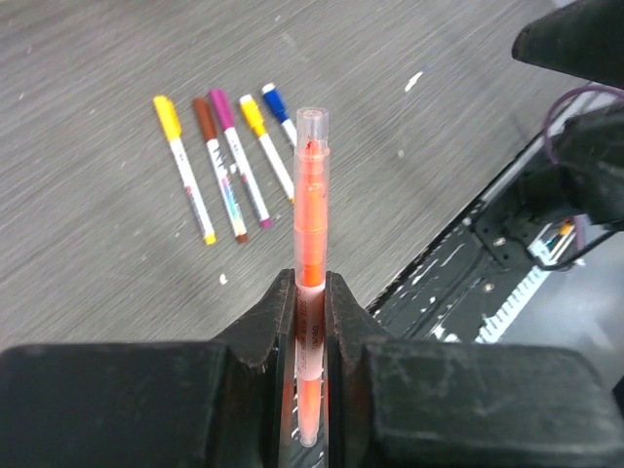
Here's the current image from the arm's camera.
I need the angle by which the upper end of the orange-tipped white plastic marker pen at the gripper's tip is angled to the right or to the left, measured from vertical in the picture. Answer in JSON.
{"direction": "right", "degrees": 1}
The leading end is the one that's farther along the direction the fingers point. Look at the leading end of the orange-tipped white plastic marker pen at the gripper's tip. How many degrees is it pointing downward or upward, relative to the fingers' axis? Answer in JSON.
{"direction": "up", "degrees": 71}
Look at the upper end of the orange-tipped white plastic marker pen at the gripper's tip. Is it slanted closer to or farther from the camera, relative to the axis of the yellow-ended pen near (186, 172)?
closer
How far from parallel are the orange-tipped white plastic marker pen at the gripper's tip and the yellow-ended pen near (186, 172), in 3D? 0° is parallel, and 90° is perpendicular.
38 degrees
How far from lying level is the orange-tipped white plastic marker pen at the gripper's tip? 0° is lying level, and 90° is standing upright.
37 degrees
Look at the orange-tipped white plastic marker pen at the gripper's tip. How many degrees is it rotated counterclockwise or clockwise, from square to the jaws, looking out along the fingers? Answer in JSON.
{"direction": "none", "degrees": 0}
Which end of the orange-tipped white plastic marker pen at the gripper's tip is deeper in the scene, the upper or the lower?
lower
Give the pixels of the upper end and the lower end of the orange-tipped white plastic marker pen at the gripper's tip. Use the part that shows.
(311, 108) and (308, 446)
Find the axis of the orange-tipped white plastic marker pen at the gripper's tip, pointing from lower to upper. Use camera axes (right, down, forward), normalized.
[0.01, -0.85, -0.52]
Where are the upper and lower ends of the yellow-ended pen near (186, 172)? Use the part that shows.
(159, 95) and (211, 244)
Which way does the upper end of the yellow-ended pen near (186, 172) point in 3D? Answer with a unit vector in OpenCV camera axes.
[-0.34, -0.94, 0.02]
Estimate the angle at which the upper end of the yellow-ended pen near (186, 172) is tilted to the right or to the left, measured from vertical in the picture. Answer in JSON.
{"direction": "left", "degrees": 19}
